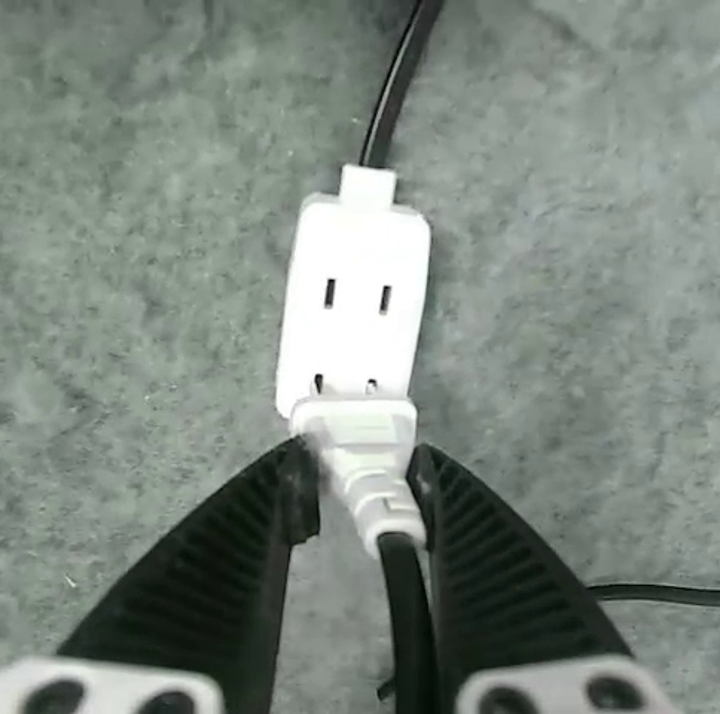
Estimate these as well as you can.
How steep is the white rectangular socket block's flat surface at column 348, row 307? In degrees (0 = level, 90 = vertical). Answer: 7 degrees
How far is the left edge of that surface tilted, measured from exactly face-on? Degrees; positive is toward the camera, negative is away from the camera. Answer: 5
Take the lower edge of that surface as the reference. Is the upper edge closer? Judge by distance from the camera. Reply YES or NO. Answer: YES
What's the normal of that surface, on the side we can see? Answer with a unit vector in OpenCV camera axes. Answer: x=0.10, y=0.29, z=-0.95
